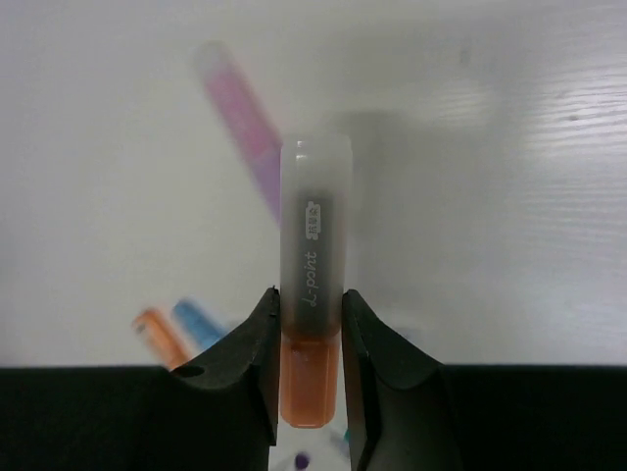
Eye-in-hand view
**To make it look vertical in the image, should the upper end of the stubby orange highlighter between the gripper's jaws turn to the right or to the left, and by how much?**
turn it left by 3°

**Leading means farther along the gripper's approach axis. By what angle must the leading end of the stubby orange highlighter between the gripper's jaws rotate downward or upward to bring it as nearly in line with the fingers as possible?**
turn it down by 56°

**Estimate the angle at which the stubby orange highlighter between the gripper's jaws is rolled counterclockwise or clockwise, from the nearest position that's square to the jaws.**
CW by 4°

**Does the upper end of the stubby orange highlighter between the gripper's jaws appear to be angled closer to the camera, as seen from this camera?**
yes

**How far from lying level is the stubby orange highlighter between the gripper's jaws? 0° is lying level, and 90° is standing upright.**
6°

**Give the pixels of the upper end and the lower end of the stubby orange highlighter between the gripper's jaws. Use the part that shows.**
column 322, row 134 and column 304, row 427

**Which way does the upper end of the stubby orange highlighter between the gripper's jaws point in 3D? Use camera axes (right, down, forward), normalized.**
[0.06, -0.97, -0.25]

